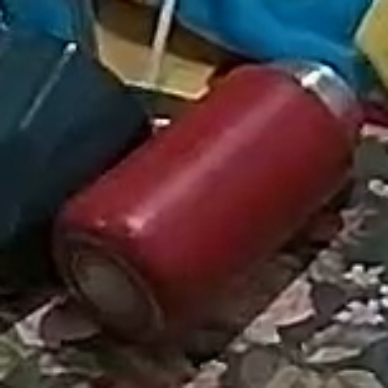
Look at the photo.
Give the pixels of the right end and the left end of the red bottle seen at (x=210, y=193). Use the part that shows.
(x=336, y=75) and (x=82, y=308)
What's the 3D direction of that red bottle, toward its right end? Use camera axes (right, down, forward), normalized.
(0.62, -0.59, 0.52)
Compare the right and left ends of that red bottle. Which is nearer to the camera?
left
